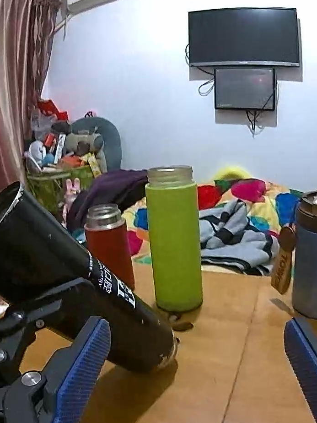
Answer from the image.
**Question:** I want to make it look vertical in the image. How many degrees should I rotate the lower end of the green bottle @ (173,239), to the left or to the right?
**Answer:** Turn it 6° to the left

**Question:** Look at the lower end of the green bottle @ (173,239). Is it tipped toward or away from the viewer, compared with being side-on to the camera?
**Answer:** Away from the viewer

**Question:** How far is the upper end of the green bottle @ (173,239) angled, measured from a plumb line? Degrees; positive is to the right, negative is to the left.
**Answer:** -2

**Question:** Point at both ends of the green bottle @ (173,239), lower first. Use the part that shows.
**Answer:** (181,311) and (166,166)

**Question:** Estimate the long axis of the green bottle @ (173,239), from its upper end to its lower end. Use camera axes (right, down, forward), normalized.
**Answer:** x=0.11, y=0.97, z=0.23

